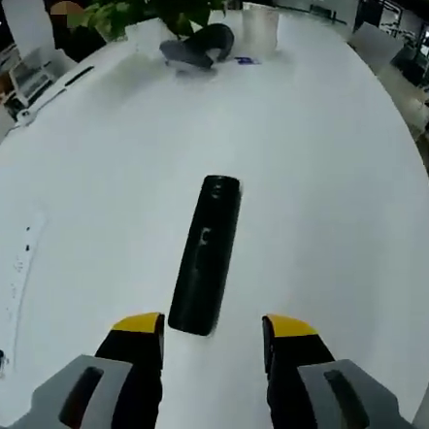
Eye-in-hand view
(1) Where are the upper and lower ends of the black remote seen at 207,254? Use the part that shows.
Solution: 225,175 and 189,332
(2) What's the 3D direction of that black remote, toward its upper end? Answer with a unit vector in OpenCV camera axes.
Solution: x=0.21, y=-0.90, z=0.37
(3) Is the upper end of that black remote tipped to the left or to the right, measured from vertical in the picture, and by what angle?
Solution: 13° right
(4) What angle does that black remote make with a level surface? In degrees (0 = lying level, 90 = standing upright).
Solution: 1°
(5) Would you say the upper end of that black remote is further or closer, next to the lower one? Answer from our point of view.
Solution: further
